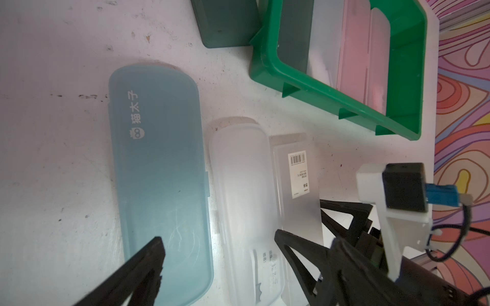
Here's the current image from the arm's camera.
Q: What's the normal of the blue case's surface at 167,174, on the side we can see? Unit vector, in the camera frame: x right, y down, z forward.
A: [0.48, 0.04, -0.88]
